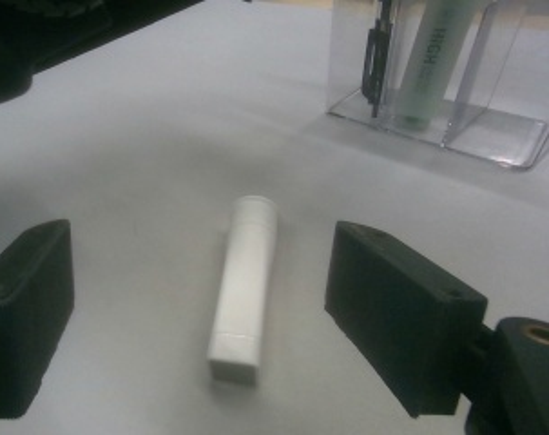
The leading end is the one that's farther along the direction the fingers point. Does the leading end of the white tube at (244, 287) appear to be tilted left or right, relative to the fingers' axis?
right
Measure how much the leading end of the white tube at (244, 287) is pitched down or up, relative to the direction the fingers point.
28° up
